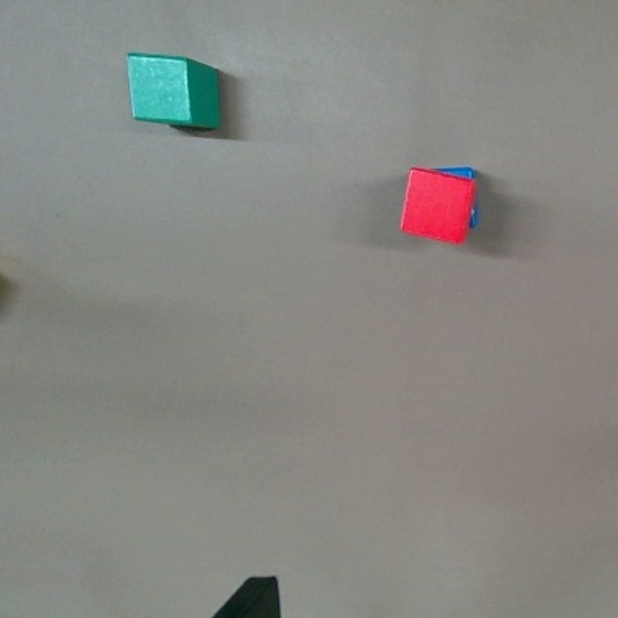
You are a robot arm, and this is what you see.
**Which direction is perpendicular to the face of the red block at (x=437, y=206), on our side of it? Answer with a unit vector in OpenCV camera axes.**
x=-0.34, y=0.21, z=-0.92

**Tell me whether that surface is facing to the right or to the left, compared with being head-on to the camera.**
To the left

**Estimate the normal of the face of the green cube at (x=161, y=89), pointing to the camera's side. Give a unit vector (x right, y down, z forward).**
x=-0.30, y=0.19, z=-0.93

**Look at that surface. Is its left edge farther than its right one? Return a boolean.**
True

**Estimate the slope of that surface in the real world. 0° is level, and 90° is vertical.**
1°

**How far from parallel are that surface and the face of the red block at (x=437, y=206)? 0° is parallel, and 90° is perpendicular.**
2°

